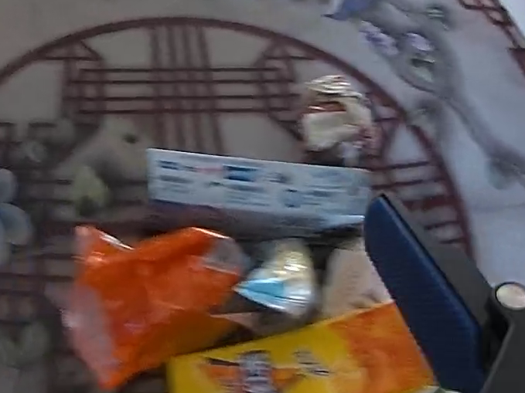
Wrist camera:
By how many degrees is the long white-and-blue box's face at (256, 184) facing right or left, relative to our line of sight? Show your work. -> Normal (right, down, forward): (0.25, -0.45, -0.86)
Result: 16 degrees right.
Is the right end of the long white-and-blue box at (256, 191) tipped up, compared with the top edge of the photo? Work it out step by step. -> Ends: right (369, 207); left (143, 170)
Result: No.
